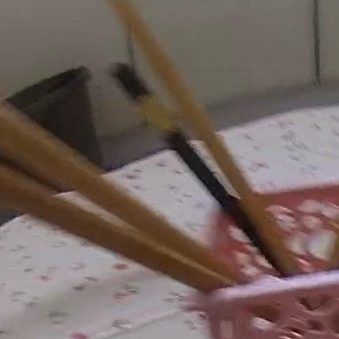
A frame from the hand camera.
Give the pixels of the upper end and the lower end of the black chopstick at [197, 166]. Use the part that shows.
[115, 63] and [283, 271]
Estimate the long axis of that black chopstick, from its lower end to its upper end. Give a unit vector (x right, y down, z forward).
(-0.63, -0.76, 0.13)
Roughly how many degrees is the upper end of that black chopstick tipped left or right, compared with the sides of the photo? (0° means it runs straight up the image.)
left by 39 degrees
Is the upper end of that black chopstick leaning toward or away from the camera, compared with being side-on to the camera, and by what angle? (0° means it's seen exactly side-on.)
away by 6 degrees
